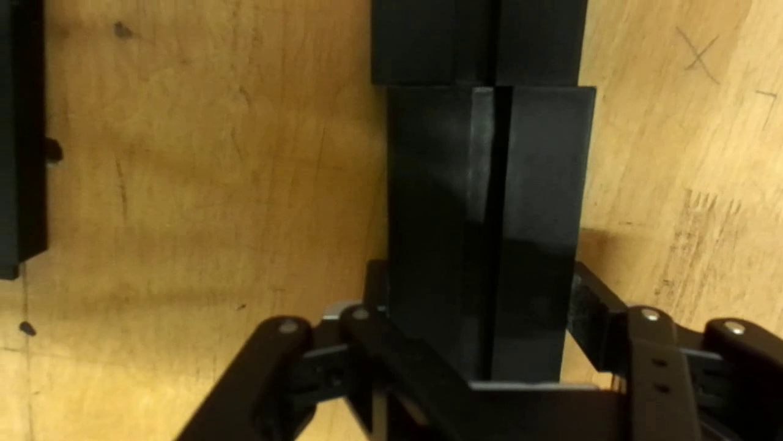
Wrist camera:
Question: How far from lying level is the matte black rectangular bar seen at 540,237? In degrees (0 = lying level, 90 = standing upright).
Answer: 0°

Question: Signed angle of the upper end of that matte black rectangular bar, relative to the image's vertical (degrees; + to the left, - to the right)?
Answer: -7

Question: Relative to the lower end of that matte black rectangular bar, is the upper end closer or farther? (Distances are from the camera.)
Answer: closer

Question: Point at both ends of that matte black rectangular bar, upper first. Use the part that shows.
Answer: 559,87 and 521,385

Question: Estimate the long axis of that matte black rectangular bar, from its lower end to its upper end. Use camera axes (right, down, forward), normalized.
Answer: (0.03, -0.96, -0.28)

